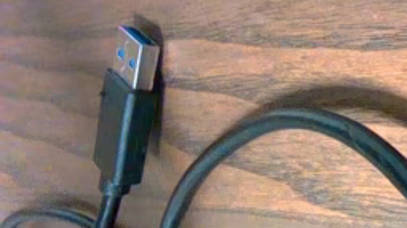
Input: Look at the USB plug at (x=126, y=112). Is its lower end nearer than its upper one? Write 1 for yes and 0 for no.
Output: 0
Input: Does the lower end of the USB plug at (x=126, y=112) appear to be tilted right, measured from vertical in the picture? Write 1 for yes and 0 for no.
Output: 0
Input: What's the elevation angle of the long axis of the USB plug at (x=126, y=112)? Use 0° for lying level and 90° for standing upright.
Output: 7 deg
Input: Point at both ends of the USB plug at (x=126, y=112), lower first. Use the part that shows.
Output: (x=113, y=194) and (x=139, y=29)
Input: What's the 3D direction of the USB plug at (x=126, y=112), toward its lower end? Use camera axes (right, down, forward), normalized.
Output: x=-0.21, y=0.87, z=0.44
